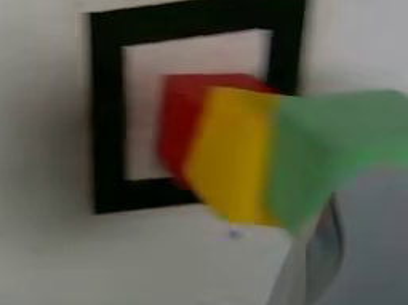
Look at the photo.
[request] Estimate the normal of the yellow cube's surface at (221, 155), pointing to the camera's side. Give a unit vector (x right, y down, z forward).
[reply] [-0.90, -0.01, -0.43]
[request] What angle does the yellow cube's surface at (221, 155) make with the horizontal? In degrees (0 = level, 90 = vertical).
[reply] 87°
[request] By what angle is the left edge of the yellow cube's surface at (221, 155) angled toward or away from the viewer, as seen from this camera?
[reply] away by 63°
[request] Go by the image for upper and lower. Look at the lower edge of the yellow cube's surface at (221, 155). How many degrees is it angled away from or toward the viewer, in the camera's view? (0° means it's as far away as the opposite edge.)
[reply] toward by 1°
